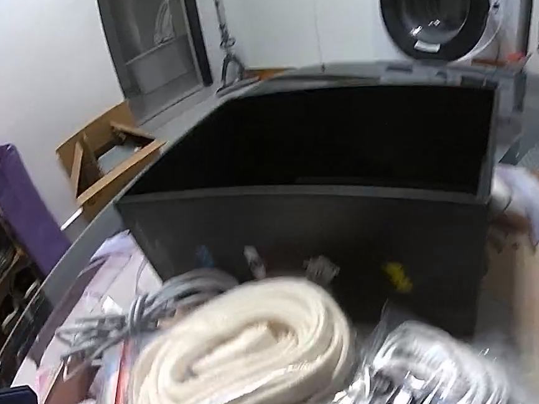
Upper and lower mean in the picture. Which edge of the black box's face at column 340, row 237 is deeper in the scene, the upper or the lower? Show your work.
Normal (right, down, forward): (-0.42, 0.57, -0.70)
Result: Lower
